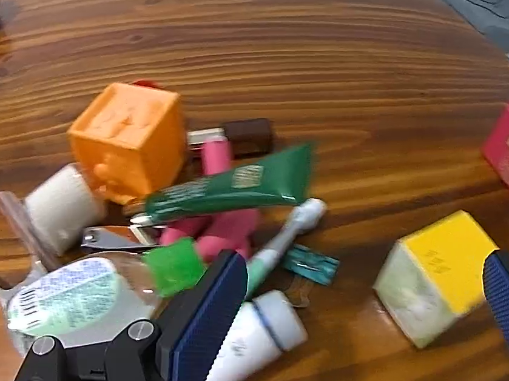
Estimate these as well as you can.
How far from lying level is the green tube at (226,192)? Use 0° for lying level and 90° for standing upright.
35 degrees
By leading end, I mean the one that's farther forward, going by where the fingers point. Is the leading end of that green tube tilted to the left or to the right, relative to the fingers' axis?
to the left
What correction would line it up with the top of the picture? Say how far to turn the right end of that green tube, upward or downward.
turn it 12 degrees downward
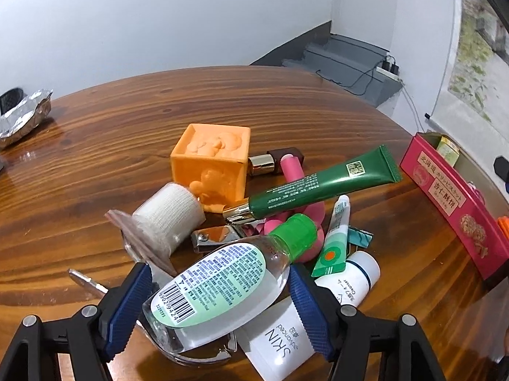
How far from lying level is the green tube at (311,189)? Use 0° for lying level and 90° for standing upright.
37 degrees
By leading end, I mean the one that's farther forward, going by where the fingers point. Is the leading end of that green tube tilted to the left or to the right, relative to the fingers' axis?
to the left
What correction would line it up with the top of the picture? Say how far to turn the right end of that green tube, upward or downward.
turn it 18 degrees downward
